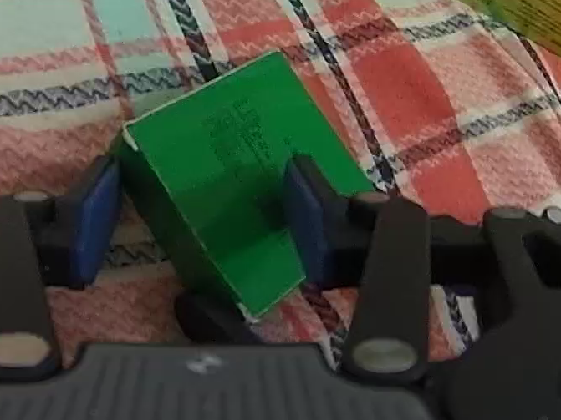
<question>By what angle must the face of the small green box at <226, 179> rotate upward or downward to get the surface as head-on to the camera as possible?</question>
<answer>turn it down by 17 degrees</answer>
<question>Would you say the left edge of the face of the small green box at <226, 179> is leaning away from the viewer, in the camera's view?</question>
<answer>nope</answer>
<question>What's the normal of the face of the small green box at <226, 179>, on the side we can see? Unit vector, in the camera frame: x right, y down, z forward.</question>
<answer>(0.51, -0.23, -0.83)</answer>
